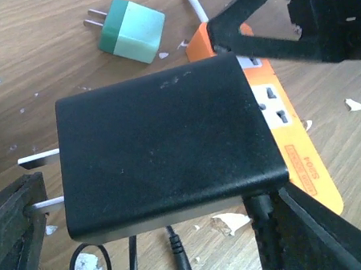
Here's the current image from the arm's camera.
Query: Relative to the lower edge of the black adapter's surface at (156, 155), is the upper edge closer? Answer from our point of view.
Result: No
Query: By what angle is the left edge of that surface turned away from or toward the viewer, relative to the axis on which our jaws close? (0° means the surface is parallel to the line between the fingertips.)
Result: 6 degrees away from the viewer
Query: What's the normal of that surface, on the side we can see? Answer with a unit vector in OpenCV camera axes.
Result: [-0.03, -0.31, -0.95]
